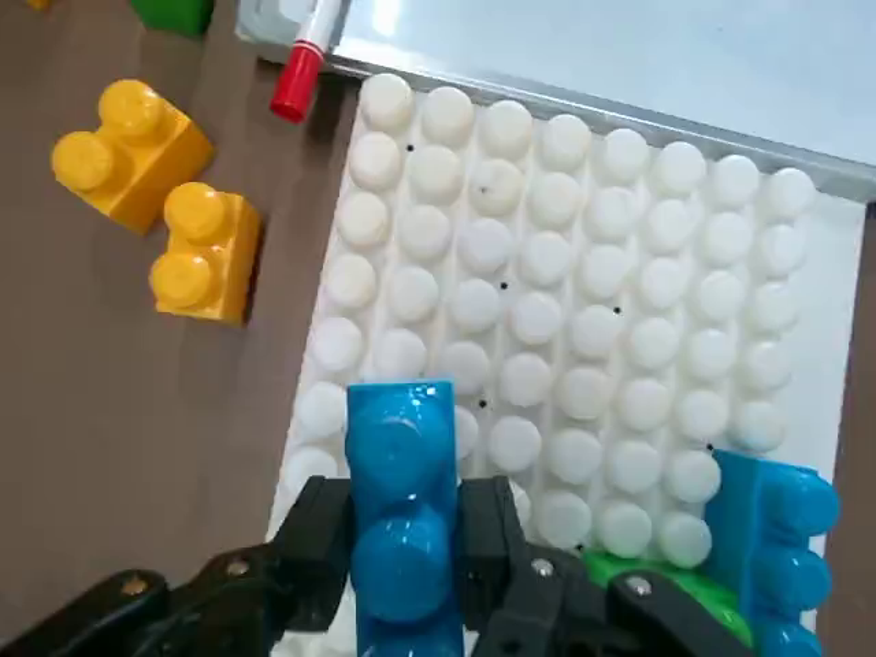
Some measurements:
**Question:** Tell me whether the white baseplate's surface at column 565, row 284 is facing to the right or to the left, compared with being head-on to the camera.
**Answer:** To the right.

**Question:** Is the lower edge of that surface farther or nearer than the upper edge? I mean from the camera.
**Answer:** Nearer.

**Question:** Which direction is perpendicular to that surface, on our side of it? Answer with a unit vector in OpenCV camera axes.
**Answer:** x=0.08, y=-0.09, z=-0.99

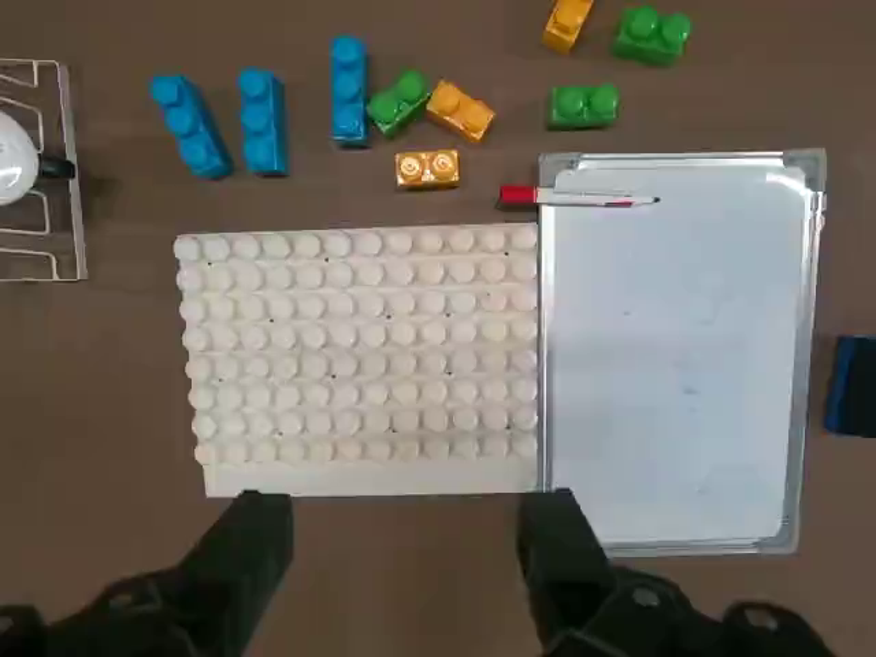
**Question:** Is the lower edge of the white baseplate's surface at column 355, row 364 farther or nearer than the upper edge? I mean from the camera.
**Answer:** Farther.

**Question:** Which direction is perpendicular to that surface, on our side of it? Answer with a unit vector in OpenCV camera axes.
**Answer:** x=-0.03, y=0.13, z=-0.99

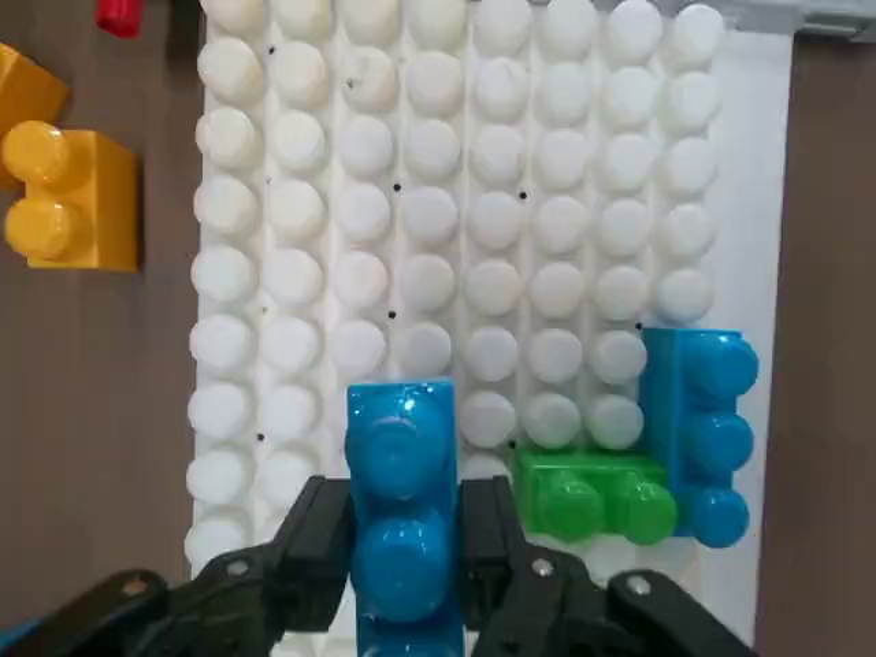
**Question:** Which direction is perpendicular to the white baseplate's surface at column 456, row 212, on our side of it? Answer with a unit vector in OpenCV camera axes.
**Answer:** x=0.05, y=0.02, z=-1.00

